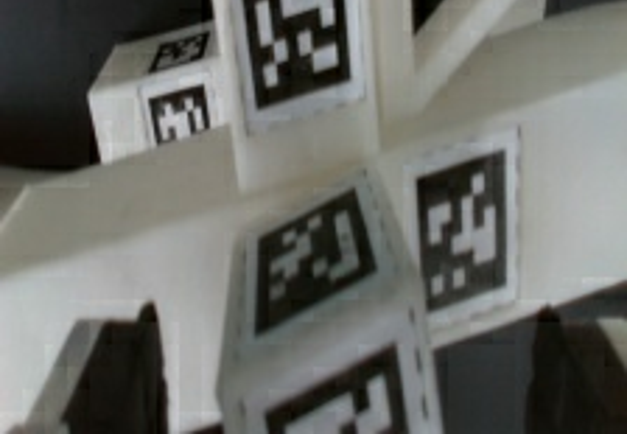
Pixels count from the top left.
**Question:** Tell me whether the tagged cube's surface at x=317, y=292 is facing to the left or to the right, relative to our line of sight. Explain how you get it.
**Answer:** Normal (right, down, forward): x=-0.30, y=-0.85, z=-0.44
Result: left

